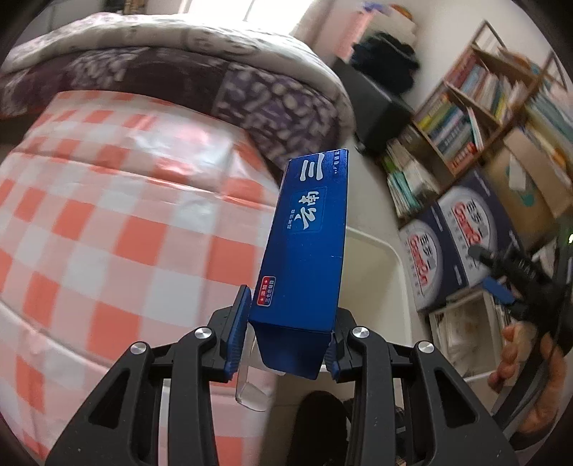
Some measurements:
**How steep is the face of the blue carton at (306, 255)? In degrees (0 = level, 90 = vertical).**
38°

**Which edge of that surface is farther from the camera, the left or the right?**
the left edge

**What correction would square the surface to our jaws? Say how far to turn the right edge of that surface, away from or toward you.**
turn it 17° away from me

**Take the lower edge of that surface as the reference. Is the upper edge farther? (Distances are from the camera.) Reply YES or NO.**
YES

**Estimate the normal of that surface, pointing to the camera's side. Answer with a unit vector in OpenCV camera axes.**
[-0.27, -0.59, -0.76]

